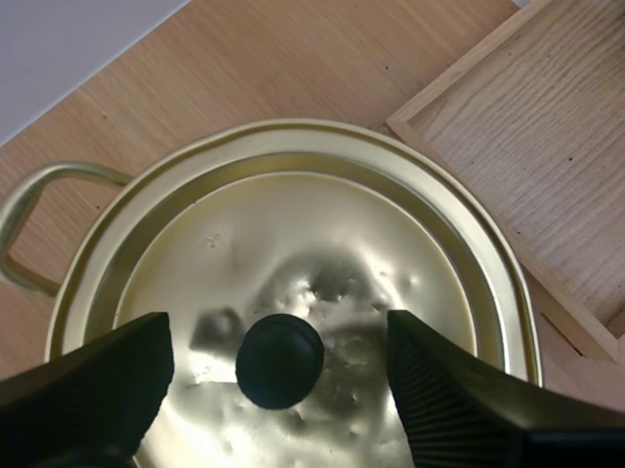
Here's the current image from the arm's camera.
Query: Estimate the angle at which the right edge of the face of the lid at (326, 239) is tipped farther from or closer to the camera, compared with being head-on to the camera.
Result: Closer by 1 degree
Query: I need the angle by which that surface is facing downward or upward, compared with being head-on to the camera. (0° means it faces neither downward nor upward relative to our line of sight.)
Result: Up by 12 degrees
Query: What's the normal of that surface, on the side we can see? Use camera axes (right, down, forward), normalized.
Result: (-0.05, -0.22, -0.97)
